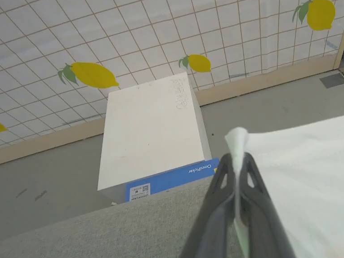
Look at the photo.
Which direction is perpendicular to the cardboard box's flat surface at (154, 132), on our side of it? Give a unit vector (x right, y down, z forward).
x=-0.33, y=-0.57, z=-0.75
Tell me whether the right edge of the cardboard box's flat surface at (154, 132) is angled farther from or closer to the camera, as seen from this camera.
closer
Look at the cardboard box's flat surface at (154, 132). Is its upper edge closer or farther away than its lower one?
farther away
